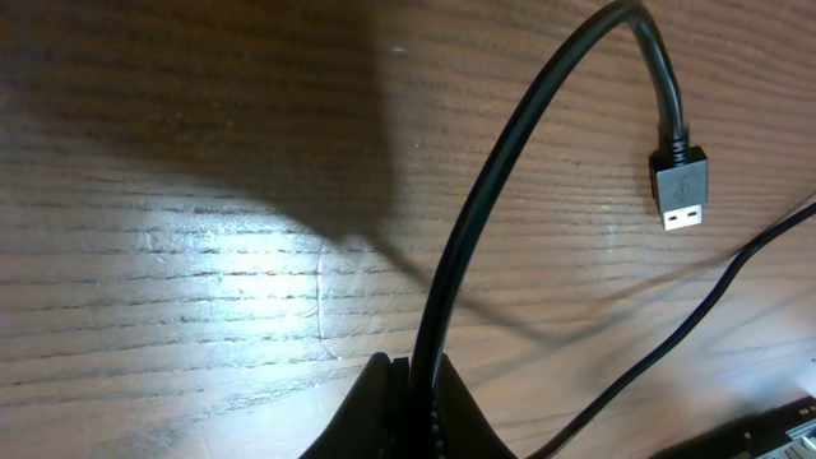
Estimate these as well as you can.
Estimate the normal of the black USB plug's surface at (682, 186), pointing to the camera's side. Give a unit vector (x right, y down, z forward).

(0.09, 0.72, -0.68)

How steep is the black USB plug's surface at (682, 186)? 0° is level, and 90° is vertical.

19 degrees.

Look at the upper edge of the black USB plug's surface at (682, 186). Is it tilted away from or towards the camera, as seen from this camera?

Towards the camera.

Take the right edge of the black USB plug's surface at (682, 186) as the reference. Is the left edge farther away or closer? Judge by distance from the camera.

Closer.

